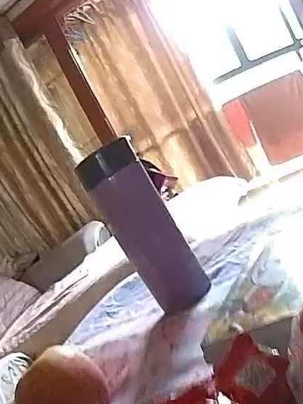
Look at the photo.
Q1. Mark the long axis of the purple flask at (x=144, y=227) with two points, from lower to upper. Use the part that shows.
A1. (x=192, y=306) and (x=99, y=148)

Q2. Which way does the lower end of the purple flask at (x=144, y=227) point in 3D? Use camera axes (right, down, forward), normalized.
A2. x=0.51, y=0.86, z=0.02

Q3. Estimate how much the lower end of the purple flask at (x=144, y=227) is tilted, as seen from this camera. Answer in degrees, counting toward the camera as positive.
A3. -3

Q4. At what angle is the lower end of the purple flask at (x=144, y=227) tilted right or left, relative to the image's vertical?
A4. Right by 31°

